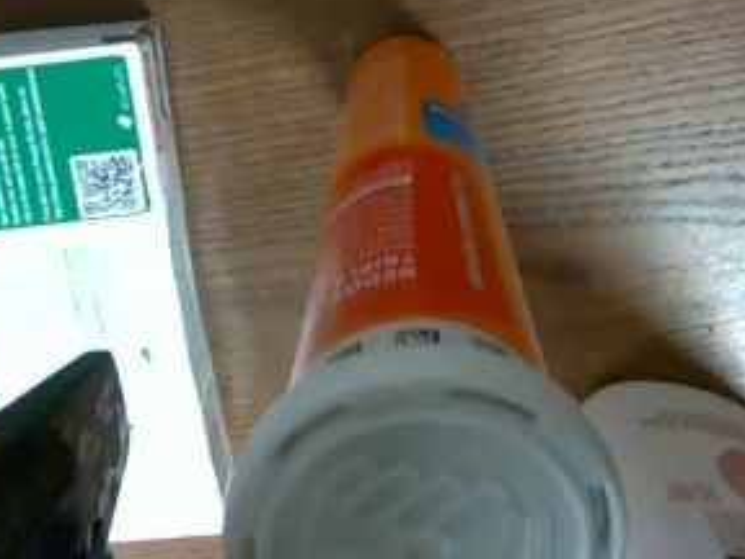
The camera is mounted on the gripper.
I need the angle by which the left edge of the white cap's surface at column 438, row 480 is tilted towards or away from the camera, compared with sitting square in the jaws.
2 degrees towards
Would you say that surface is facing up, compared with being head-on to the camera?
no
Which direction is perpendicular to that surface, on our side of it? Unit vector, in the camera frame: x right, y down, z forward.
(-0.02, 0.42, -0.91)
